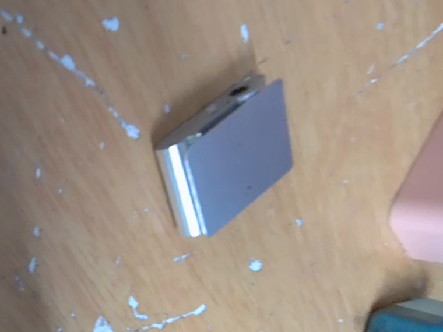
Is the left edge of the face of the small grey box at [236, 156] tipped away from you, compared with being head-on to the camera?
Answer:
No.
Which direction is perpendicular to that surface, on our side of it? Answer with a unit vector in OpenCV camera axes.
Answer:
(0.76, 0.06, -0.65)
